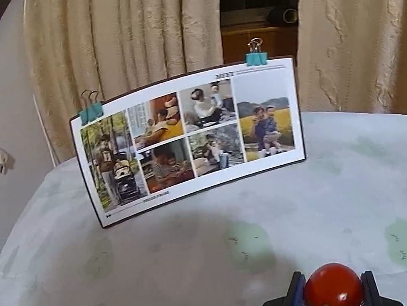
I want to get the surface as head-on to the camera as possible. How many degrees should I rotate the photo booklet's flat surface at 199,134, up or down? Turn it up by 5°.
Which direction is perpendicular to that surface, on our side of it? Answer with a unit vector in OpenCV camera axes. x=0.06, y=0.15, z=-0.99
